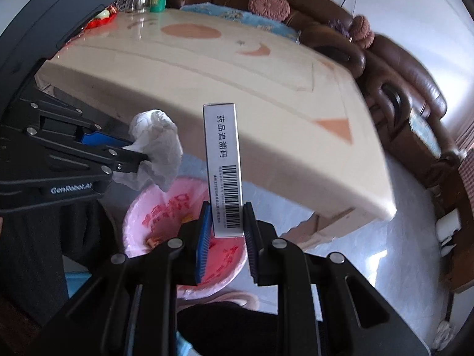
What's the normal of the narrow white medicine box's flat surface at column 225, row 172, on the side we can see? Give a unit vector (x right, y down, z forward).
[-0.01, 0.17, -0.99]
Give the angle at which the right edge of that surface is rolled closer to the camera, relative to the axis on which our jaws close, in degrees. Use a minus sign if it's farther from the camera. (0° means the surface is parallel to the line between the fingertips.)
3
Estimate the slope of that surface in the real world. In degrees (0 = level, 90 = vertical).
44°
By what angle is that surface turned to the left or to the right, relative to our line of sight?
4° left
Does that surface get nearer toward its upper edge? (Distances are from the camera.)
yes
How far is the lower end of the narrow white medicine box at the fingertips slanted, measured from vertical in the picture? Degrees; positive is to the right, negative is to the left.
6
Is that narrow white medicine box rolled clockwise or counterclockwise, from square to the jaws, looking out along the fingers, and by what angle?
6° CCW
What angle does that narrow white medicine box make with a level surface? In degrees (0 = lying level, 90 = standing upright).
38°
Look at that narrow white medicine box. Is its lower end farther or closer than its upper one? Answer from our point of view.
farther
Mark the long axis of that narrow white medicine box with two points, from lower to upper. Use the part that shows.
column 231, row 238 and column 217, row 103
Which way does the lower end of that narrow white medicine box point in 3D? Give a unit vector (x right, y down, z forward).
[0.10, 0.98, 0.17]
